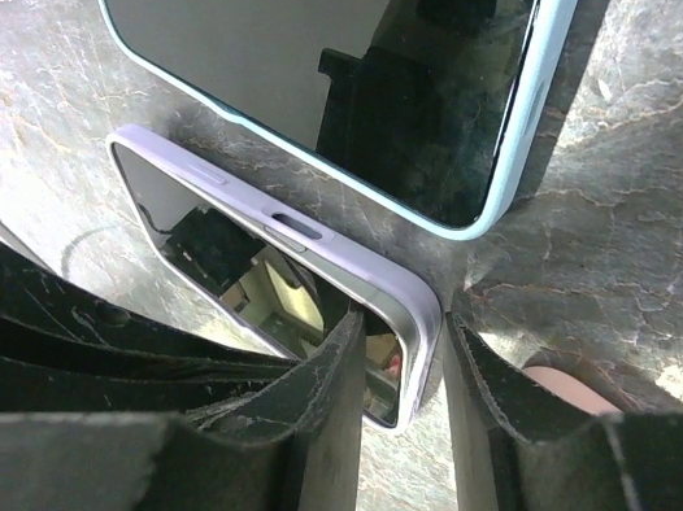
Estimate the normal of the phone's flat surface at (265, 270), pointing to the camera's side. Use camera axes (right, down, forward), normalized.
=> (-0.66, 0.53, -0.53)
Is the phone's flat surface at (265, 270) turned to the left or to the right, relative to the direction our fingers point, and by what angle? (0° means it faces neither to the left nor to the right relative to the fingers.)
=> To the left by 36 deg
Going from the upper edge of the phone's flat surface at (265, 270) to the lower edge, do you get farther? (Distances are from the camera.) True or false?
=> True
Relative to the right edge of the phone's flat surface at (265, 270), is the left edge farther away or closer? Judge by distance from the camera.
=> Farther away
